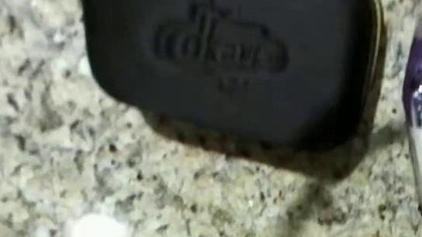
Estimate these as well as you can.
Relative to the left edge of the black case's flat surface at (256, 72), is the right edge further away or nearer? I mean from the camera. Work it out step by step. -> Normal (right, down, forward): [-0.29, 0.26, -0.92]
Result: nearer
